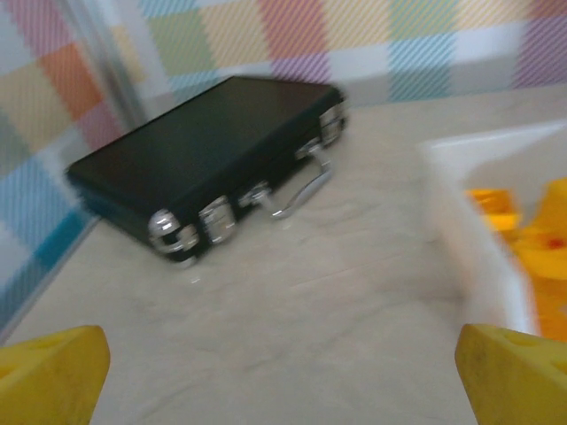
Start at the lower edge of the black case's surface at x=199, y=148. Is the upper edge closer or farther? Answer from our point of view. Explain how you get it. Normal (right, down, forward): x=-0.16, y=-0.75, z=-0.64
Result: Farther
